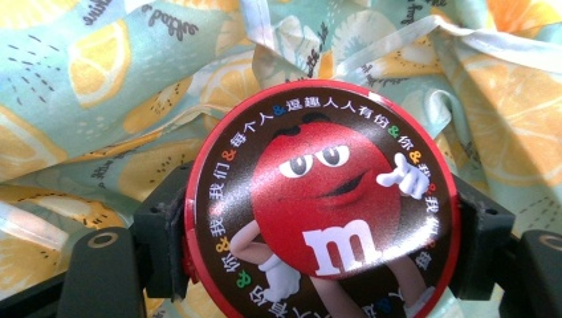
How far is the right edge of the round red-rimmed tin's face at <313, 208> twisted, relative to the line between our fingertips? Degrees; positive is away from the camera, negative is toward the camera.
2
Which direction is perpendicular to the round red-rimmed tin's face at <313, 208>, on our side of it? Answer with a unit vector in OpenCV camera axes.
x=0.04, y=-0.18, z=-0.98
